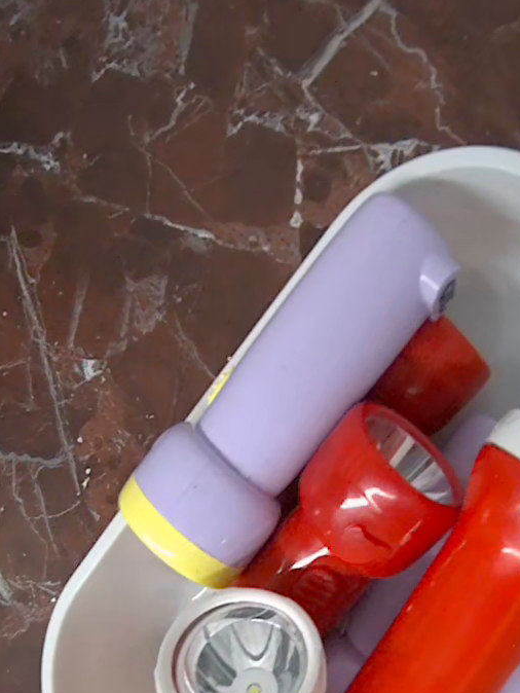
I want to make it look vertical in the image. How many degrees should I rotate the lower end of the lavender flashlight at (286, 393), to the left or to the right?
turn it 38 degrees right
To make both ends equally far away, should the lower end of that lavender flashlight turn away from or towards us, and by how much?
turn it 1 degree away from us
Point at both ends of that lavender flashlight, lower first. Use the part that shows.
(158, 556) and (424, 218)
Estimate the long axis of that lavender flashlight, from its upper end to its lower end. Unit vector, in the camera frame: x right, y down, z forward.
(-0.65, 0.76, -0.04)
